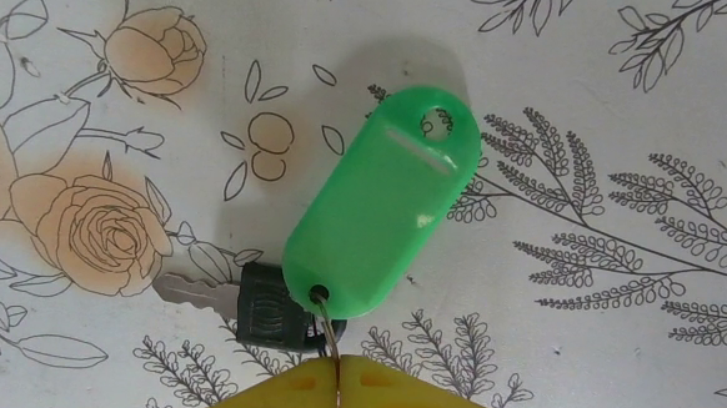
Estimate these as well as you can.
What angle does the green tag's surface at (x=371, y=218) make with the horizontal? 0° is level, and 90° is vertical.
3°

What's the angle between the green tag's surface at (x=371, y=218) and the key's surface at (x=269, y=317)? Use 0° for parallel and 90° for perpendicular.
2°

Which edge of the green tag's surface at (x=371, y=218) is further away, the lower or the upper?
Lower

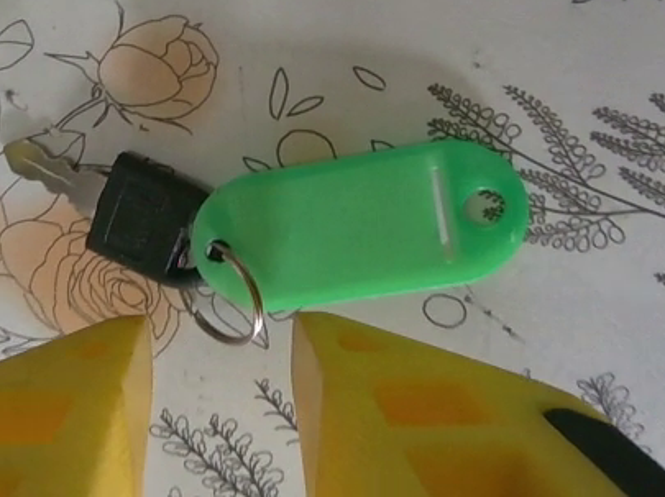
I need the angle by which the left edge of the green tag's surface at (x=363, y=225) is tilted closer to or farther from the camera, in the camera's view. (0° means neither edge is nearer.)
5° closer

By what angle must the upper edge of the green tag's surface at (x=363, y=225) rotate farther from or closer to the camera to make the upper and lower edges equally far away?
Turn it 15° farther from the camera

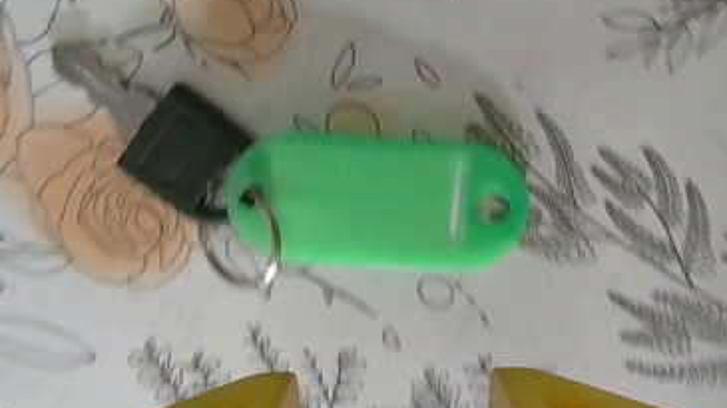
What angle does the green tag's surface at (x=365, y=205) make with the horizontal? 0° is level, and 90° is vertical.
6°

